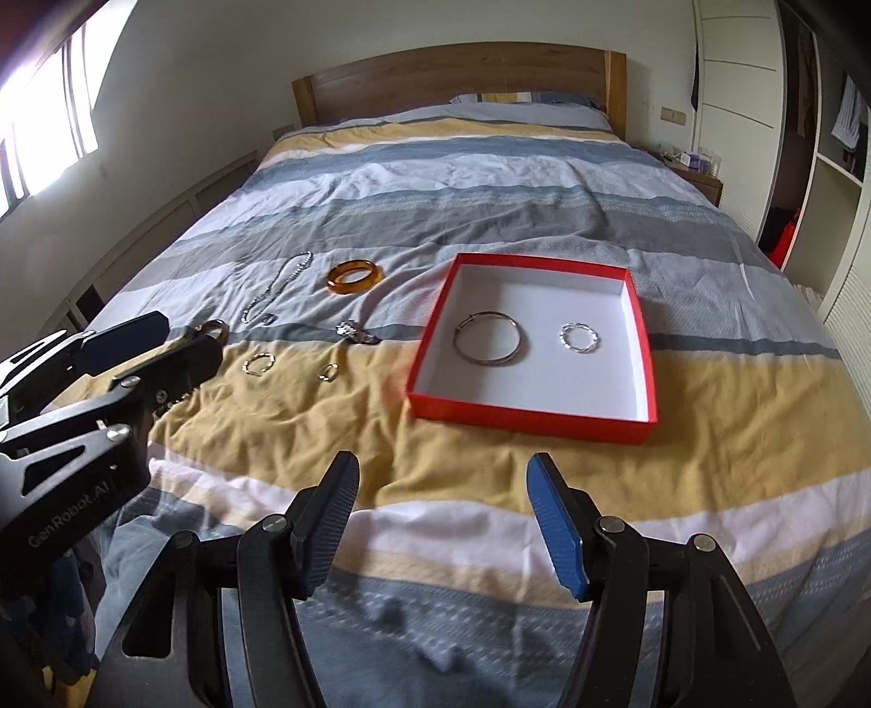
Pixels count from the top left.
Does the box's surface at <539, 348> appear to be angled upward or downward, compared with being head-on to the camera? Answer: Upward.
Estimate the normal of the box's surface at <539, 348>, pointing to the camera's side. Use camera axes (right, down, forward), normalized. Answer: (-0.13, -0.64, -0.75)
